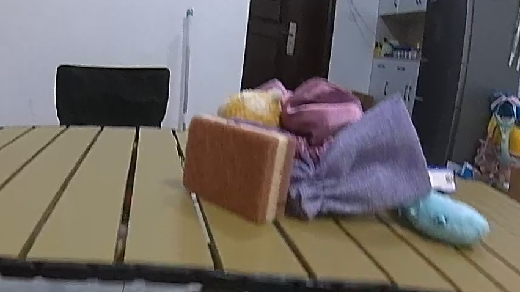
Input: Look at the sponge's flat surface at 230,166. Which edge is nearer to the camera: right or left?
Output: the right edge
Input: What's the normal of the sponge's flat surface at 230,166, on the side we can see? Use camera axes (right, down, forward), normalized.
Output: [-0.64, -0.01, -0.77]
